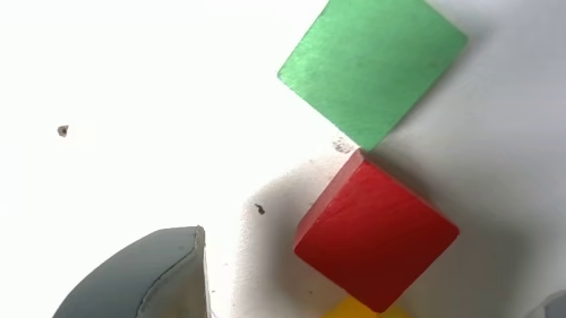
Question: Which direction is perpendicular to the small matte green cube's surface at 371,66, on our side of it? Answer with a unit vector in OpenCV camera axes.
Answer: (-0.04, 0.09, -1.00)

